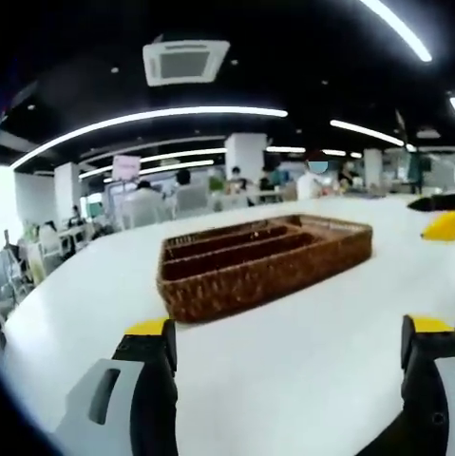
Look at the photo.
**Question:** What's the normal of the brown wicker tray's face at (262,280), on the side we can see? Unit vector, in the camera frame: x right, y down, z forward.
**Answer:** (0.25, 0.08, -0.97)

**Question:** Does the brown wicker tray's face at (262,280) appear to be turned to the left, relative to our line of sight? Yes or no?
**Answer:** No.

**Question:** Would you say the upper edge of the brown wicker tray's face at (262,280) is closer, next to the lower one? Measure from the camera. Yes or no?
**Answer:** Yes.

